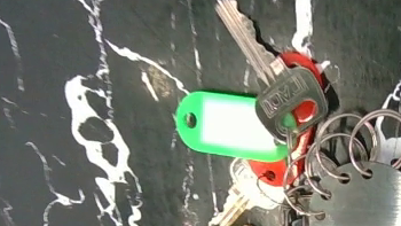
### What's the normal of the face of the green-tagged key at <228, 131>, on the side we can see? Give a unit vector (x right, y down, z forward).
x=-0.54, y=0.10, z=-0.84

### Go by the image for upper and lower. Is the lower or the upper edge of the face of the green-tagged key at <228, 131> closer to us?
the upper edge

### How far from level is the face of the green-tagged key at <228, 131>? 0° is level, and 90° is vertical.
5°

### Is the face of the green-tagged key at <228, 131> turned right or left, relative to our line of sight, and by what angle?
left by 30°

